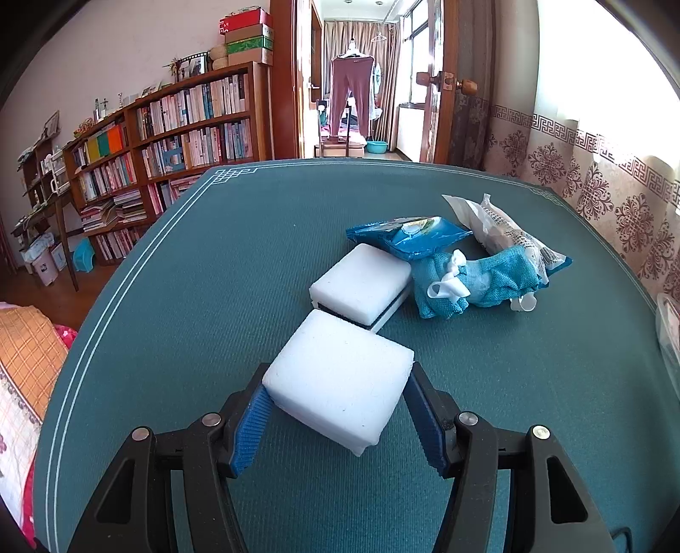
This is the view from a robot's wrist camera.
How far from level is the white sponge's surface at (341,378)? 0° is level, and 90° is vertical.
7 deg
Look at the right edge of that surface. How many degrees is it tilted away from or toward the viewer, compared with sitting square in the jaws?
2 deg away from the viewer
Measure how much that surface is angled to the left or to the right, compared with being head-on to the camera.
3 deg to the right
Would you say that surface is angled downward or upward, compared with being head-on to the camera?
upward
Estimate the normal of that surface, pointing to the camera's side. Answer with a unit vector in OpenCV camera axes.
(0.05, -0.67, -0.74)
